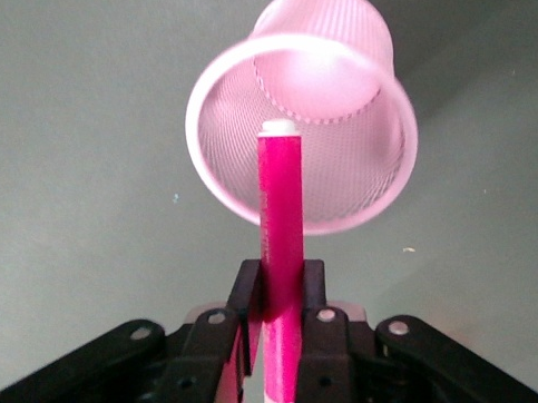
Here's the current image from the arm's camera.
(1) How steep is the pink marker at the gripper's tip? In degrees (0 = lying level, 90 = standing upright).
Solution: 28 degrees
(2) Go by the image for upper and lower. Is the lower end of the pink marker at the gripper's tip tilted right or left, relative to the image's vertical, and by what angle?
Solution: right by 1 degree
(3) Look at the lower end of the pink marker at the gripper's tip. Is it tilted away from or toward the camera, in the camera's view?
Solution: away
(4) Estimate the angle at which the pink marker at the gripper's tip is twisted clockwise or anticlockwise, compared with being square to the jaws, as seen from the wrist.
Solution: 0 degrees
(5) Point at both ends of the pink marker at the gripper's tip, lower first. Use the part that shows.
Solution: column 285, row 402 and column 278, row 119
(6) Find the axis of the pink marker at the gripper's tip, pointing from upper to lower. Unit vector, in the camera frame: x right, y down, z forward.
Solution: [0.03, 0.98, 0.20]
